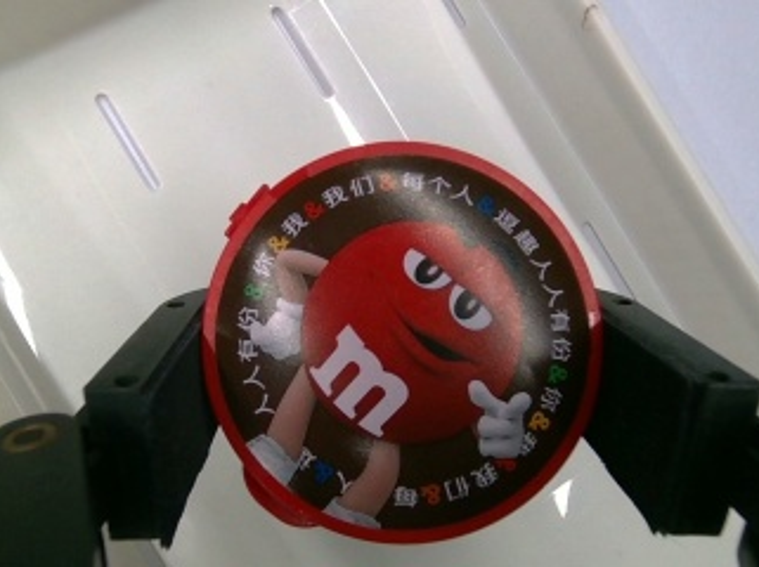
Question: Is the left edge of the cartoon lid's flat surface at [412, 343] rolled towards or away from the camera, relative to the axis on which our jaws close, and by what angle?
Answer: 1° away

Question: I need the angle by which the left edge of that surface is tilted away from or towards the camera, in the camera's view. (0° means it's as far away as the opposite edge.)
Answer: 7° towards

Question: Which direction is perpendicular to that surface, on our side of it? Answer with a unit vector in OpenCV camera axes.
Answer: (0.06, -0.03, -1.00)

